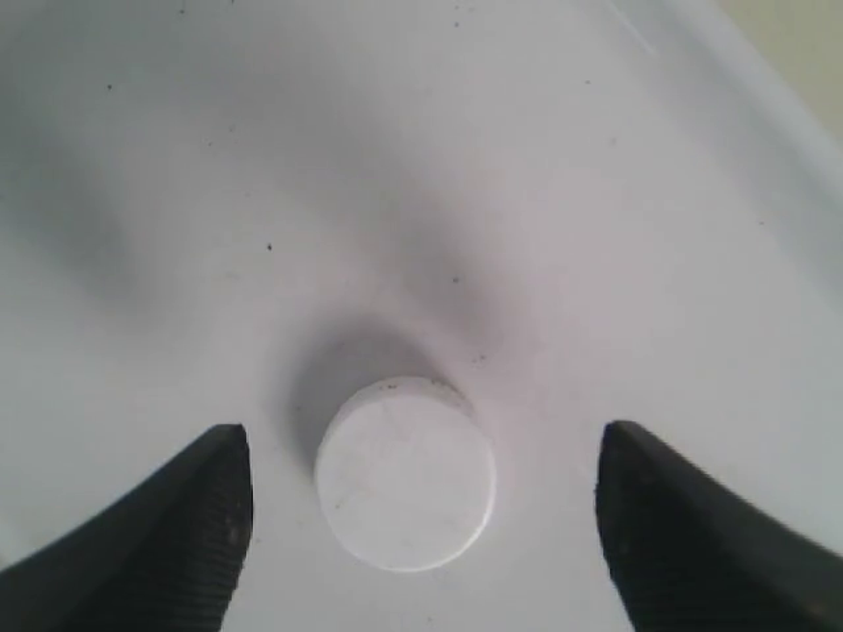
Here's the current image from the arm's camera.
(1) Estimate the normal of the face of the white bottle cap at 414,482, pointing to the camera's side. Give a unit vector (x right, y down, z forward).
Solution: (0.04, 0.11, -0.99)
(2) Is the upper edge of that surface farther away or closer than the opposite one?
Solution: closer
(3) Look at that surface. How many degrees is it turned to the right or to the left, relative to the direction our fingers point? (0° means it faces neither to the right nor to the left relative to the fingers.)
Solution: to the right by 1 degree
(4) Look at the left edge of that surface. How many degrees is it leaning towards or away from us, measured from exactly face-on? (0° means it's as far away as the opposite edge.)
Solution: towards us by 2 degrees
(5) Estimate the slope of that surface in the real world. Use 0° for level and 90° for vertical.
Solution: 5 degrees
